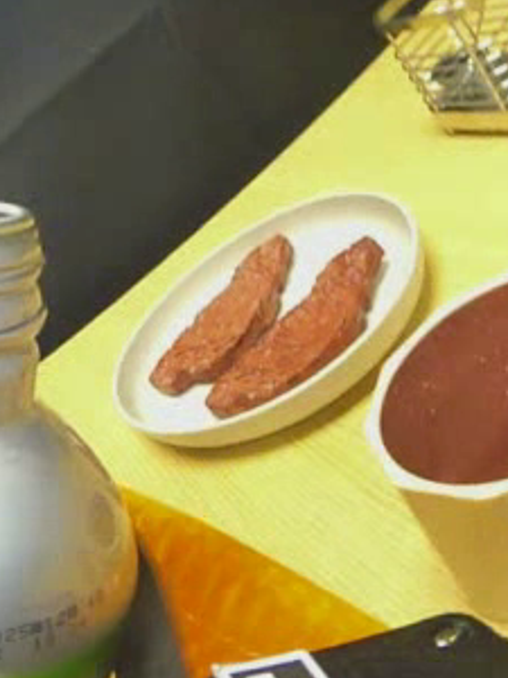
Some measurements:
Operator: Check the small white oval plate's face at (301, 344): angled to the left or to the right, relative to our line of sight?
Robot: Left
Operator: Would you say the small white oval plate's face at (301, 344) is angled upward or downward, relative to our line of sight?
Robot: Up
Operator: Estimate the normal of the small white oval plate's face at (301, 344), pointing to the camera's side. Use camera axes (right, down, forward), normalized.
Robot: x=-0.54, y=-0.64, z=-0.55
